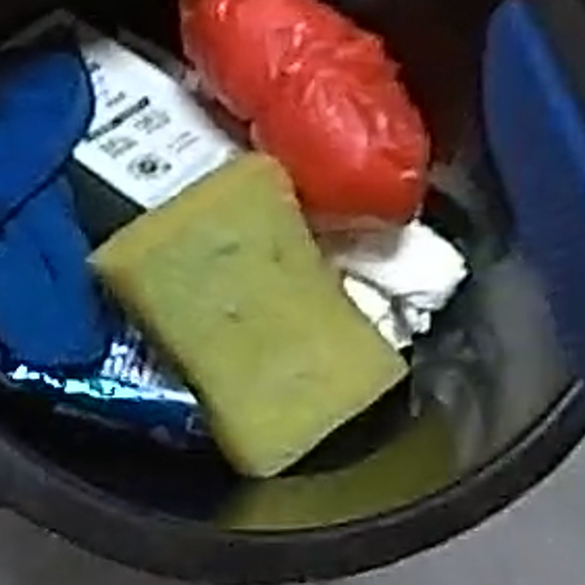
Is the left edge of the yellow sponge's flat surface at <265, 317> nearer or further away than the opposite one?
Nearer.
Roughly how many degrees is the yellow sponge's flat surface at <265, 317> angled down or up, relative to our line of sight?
15 degrees down.
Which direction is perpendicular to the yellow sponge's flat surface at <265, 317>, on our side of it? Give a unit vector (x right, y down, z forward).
[0.39, 0.21, -0.89]
